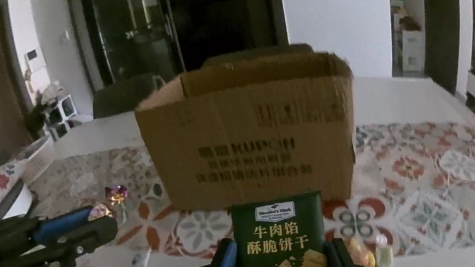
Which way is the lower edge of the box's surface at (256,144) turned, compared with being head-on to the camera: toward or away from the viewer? Away from the viewer
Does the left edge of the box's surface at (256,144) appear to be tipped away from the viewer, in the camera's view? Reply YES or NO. YES
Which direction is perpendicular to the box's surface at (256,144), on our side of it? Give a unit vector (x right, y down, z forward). x=-0.18, y=0.48, z=-0.86
